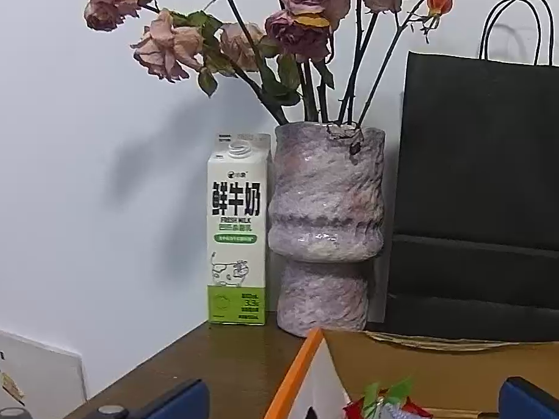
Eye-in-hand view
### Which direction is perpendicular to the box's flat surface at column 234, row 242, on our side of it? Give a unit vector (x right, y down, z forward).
(-0.10, 0.06, -0.99)

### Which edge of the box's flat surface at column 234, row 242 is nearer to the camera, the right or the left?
Right

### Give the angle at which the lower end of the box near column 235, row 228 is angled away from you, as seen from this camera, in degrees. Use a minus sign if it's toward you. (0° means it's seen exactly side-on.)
6

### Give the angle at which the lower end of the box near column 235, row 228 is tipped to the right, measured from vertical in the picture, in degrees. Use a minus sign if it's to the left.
0

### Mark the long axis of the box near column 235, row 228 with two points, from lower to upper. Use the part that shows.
column 237, row 324 and column 238, row 133

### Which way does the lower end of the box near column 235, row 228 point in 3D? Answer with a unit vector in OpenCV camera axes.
(-0.02, 1.00, 0.06)

